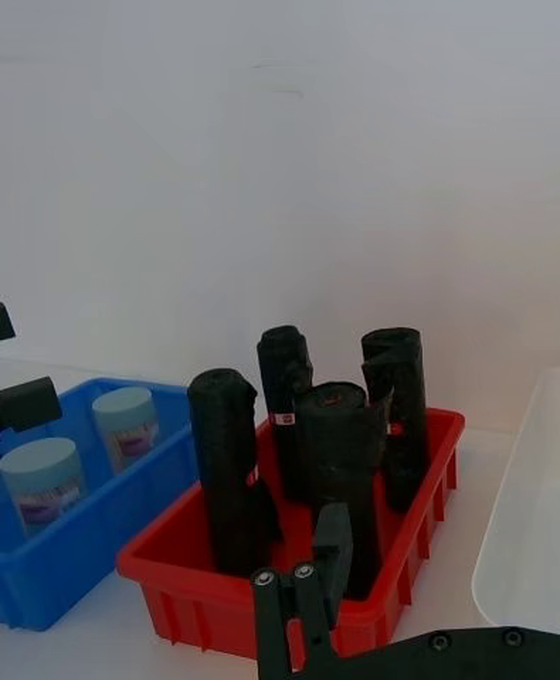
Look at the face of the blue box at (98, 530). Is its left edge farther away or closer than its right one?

closer

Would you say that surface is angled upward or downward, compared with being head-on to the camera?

down

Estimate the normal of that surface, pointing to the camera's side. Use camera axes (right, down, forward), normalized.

[0.86, 0.15, -0.48]

